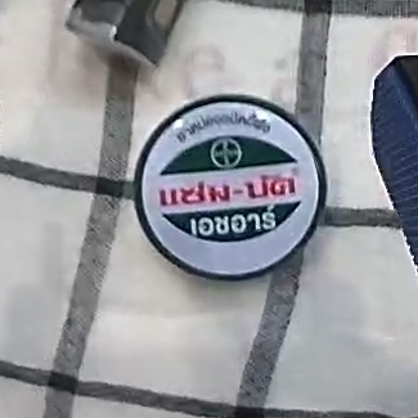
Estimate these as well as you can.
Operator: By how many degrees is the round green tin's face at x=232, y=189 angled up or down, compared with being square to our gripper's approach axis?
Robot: 36 degrees up
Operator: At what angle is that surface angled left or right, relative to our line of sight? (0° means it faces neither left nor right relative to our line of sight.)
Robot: 2 degrees left
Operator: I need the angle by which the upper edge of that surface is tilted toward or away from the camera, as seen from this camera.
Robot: 2 degrees toward the camera
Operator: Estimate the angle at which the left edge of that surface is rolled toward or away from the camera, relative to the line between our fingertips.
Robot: 6 degrees away from the camera
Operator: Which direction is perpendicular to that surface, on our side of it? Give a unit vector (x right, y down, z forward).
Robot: x=-0.06, y=0.05, z=-1.00
